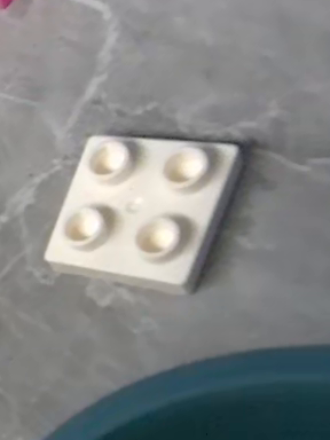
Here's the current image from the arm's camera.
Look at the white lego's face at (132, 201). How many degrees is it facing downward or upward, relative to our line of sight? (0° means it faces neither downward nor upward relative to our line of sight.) 21 degrees up
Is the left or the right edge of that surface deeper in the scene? Left
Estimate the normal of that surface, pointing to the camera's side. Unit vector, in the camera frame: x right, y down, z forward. (-0.17, -0.34, -0.93)
